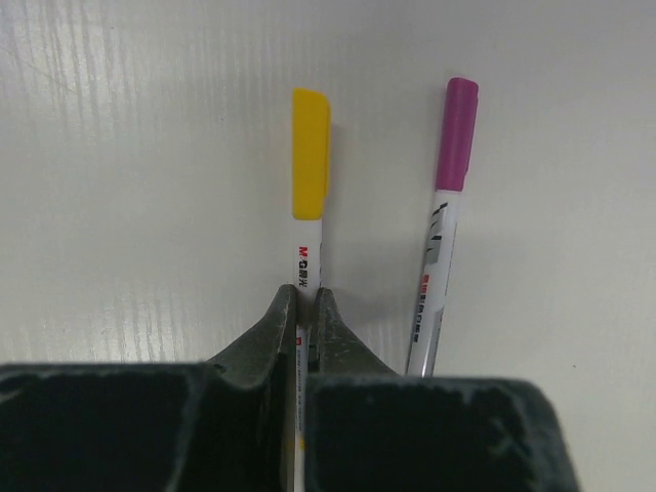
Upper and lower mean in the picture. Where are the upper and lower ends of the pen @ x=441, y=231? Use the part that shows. x=464, y=78 and x=419, y=376
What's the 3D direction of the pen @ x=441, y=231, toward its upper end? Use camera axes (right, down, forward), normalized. [0.10, -0.98, -0.16]
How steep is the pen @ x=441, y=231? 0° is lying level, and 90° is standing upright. 0 deg
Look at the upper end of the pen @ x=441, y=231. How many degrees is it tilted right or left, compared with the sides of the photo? 8 deg right
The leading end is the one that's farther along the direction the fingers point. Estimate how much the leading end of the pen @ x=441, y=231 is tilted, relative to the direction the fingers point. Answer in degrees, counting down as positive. -50
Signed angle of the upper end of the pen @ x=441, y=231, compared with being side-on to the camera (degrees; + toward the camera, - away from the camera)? 6
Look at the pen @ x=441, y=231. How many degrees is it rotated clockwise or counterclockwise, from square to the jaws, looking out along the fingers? 8 deg clockwise
